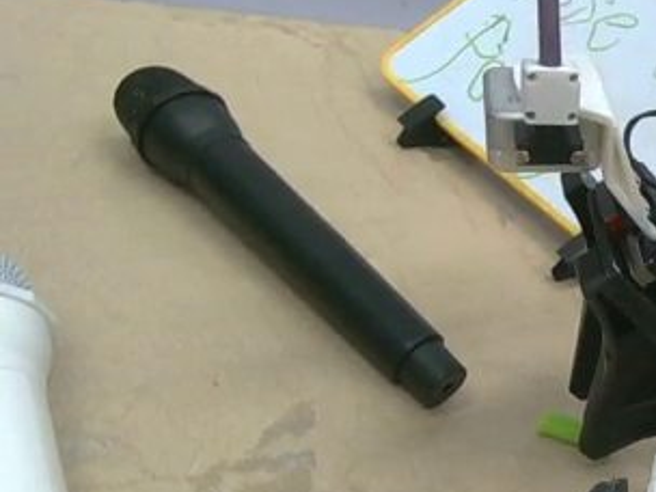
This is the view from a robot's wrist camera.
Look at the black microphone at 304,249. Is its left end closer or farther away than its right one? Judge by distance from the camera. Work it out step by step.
Ends: left 125,77; right 453,392
Axis, right to left (right, down, forward): (-0.60, -0.61, 0.52)
Result: farther away

